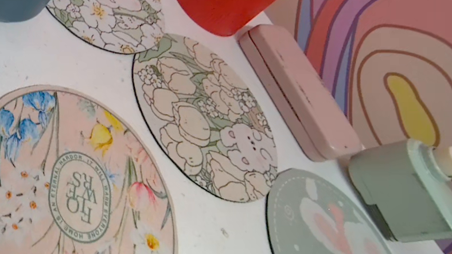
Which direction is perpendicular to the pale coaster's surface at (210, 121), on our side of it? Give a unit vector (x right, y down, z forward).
[0.71, -0.45, -0.53]
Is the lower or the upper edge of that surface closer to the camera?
Lower
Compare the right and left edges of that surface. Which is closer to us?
Left
